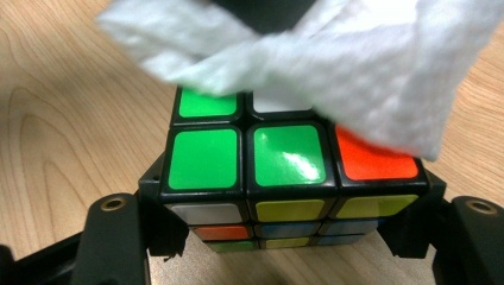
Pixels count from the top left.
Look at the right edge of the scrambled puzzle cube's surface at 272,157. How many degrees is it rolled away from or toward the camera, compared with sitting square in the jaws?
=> toward by 3°
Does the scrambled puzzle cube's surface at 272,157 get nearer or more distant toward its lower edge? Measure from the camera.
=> nearer
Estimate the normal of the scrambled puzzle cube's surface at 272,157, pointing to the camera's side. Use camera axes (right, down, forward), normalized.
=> (-0.05, -0.49, -0.87)
